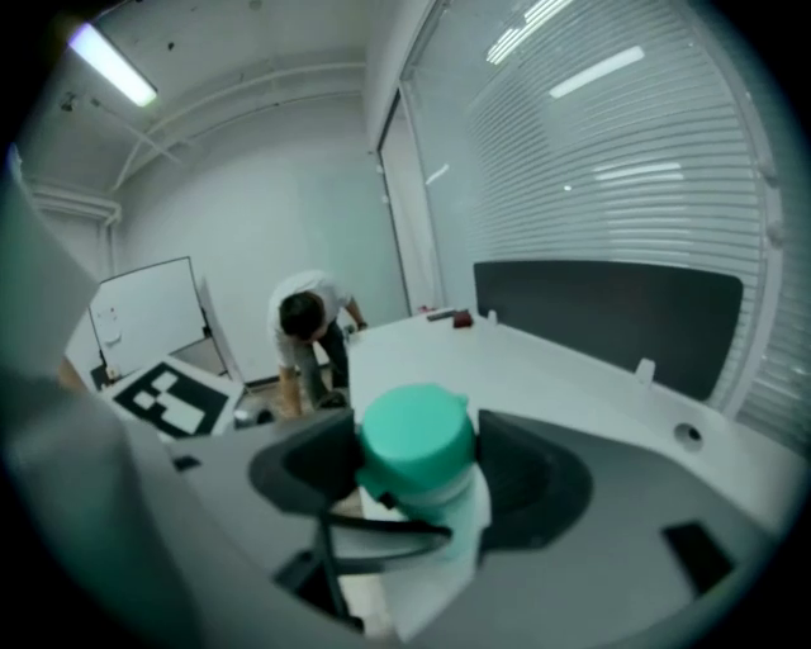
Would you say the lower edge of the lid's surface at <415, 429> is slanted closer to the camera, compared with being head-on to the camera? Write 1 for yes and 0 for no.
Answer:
1
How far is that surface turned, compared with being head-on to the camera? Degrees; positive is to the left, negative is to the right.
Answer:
6
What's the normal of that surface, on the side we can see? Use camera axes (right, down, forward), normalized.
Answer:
[-0.11, -0.88, -0.46]
